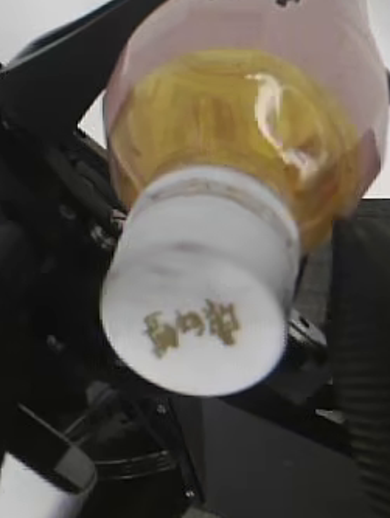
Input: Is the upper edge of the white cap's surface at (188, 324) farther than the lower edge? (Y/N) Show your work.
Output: Normal (right, down, forward): (-0.20, 0.49, -0.85)
Result: N
